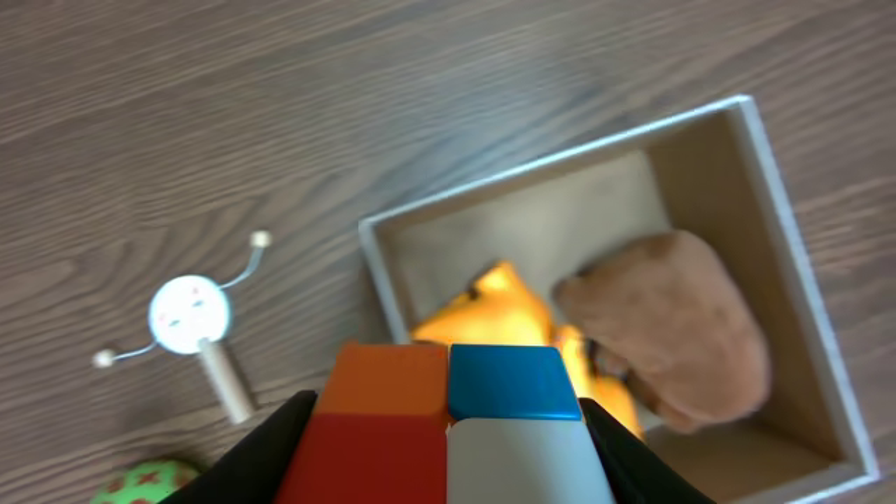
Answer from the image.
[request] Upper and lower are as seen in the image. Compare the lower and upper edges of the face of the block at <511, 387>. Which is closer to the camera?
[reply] The lower edge.
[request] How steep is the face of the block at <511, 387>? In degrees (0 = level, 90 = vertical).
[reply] 65°.
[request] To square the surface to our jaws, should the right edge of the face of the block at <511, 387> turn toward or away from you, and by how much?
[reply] Turn it toward me by 2°.
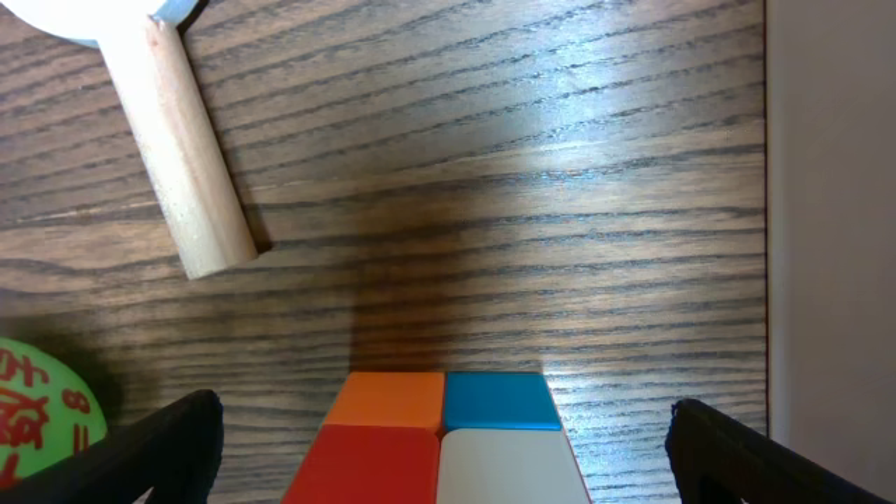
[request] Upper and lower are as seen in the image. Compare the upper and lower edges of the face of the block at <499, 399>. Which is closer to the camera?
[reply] The lower edge.
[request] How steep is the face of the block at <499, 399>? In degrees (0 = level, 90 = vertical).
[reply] 90°.
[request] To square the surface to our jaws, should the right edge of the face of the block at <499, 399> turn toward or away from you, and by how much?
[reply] Turn it away from me by 1°.
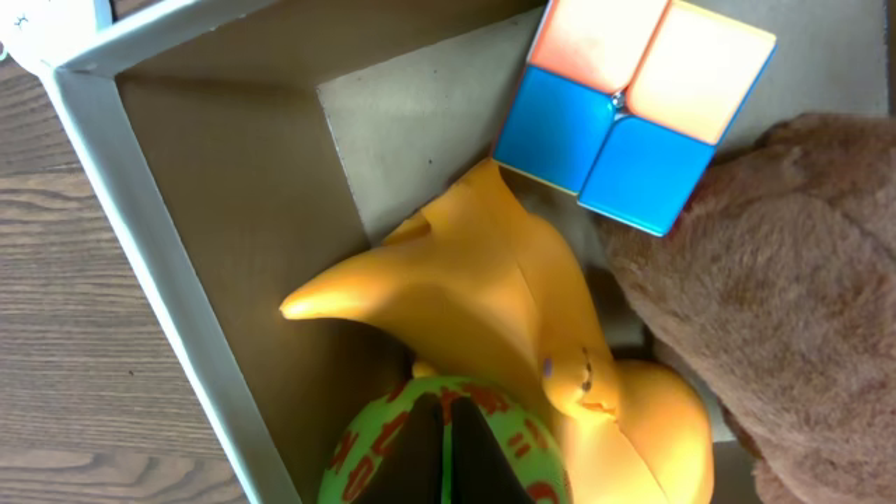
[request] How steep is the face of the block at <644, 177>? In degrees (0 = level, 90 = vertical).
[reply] 5°.
